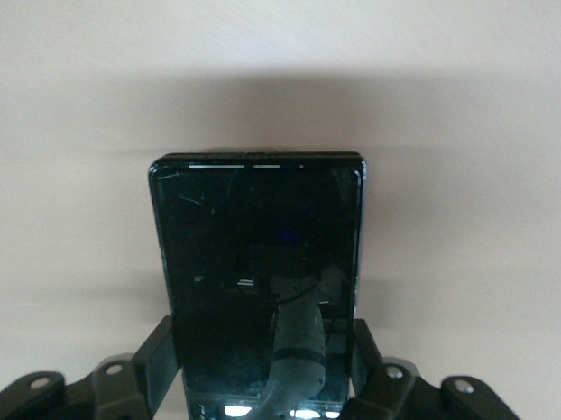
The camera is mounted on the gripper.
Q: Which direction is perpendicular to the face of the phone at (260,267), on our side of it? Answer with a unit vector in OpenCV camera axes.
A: (-0.06, 0.37, -0.93)
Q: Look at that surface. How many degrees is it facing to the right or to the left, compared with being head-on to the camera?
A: 7 degrees left
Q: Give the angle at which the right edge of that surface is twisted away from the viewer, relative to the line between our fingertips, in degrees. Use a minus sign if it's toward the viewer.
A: -2
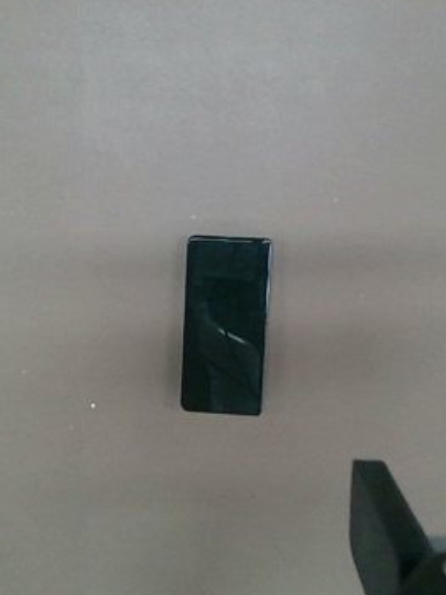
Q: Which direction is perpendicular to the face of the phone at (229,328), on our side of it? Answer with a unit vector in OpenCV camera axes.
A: (-0.03, 0.22, -0.98)
